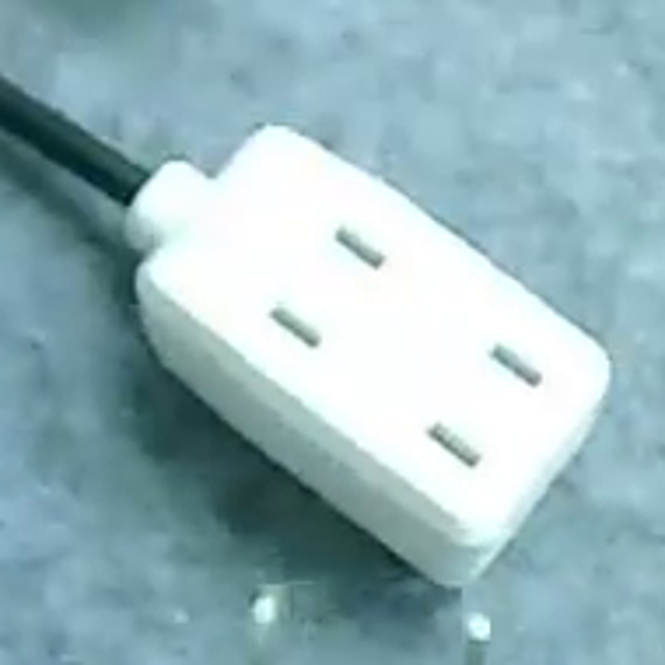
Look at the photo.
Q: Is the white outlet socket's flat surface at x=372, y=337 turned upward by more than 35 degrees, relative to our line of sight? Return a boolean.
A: False
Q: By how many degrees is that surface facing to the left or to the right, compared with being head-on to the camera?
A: 2 degrees right
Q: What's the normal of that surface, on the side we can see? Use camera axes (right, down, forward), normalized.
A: [0.01, -0.44, -0.90]
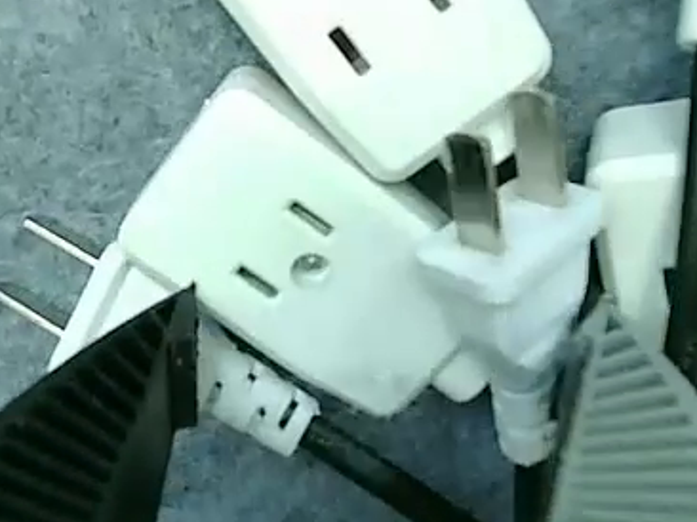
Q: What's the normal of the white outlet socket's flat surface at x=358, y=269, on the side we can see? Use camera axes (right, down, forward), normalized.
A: [0.07, 0.38, -0.92]
